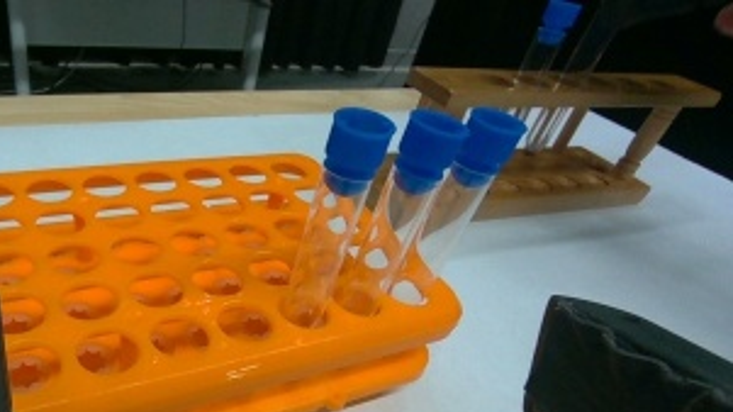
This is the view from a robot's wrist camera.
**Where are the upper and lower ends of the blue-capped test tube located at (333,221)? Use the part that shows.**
(369,110) and (299,325)

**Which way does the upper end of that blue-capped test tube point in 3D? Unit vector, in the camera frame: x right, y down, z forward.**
x=0.28, y=-0.80, z=-0.54

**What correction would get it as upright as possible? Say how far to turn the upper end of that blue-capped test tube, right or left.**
Turn it right by 1 degree.

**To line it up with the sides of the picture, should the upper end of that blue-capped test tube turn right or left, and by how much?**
Turn it left by 18 degrees.

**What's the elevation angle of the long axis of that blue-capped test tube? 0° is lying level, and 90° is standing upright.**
85 degrees.

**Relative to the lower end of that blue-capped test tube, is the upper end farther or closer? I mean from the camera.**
Closer.

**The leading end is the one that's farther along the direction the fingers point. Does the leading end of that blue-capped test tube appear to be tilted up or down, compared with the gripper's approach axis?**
Down.

